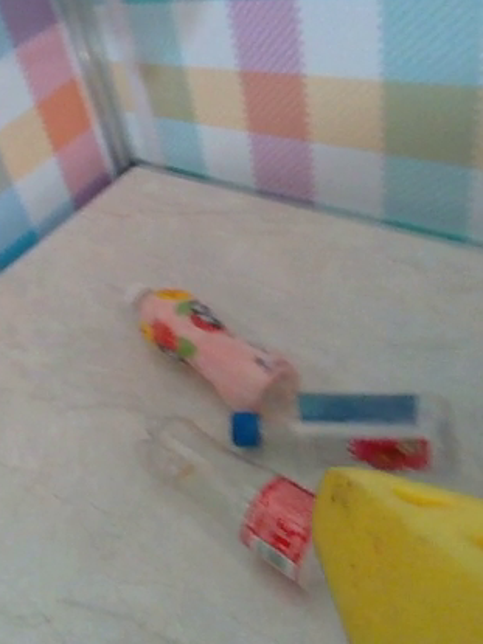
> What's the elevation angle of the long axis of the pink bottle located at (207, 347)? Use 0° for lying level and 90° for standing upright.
4°.
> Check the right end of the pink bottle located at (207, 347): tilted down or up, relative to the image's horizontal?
Down.
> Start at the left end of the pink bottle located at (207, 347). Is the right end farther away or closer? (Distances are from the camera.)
Closer.
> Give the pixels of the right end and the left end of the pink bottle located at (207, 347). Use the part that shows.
(287, 408) and (134, 291)
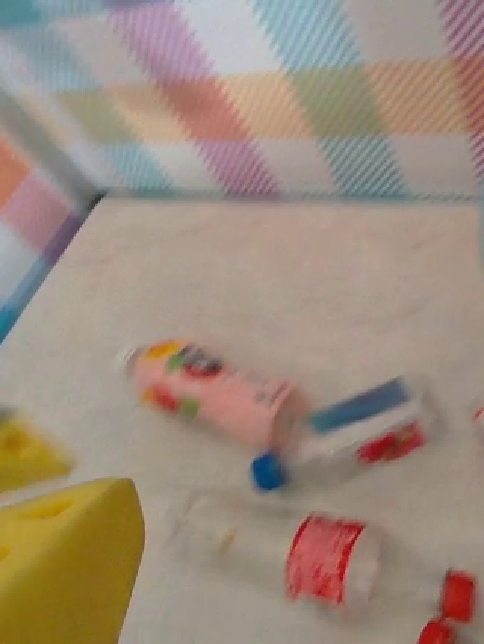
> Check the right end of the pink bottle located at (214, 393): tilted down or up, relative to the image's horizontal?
Down.
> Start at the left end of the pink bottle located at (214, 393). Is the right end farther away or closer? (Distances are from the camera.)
Closer.
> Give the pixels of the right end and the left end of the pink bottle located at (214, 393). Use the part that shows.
(298, 431) and (127, 353)
